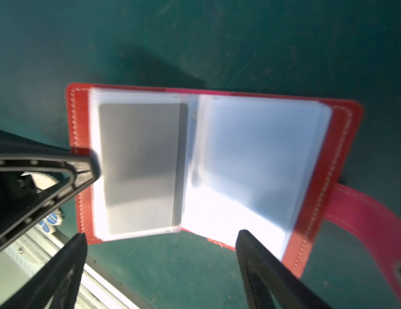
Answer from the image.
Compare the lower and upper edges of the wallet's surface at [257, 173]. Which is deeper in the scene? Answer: The lower edge.
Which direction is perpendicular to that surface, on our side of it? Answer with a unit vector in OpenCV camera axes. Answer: x=-0.19, y=0.27, z=-0.94
